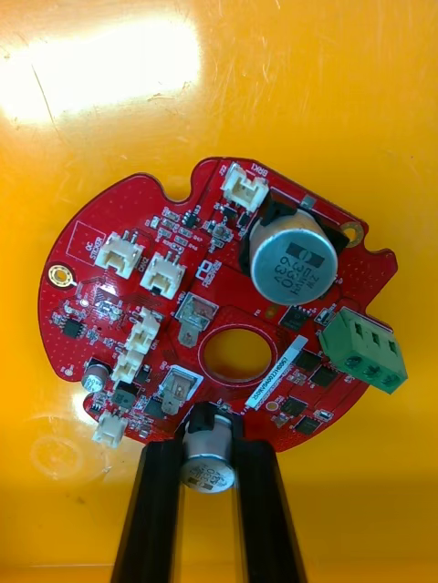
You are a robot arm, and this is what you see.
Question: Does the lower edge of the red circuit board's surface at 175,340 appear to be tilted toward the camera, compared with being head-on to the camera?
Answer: No.

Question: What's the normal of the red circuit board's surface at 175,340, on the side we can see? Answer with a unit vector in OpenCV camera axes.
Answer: (0.02, 0.42, -0.91)

